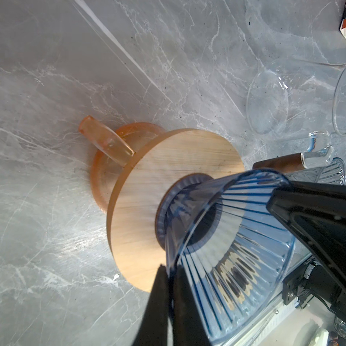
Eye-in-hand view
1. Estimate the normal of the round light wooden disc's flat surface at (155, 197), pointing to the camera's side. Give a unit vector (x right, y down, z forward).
x=0.49, y=0.24, z=-0.83
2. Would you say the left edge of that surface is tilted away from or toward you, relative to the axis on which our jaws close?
toward me
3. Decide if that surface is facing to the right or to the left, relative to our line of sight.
to the right
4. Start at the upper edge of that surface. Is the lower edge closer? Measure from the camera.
no
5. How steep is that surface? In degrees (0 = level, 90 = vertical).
1°
